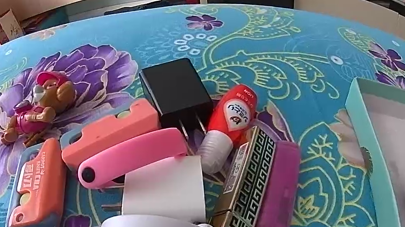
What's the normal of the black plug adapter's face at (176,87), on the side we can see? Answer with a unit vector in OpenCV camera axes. x=0.02, y=-0.61, z=-0.79
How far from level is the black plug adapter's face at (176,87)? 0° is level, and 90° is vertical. 10°
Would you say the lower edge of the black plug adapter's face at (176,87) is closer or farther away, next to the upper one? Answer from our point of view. Closer
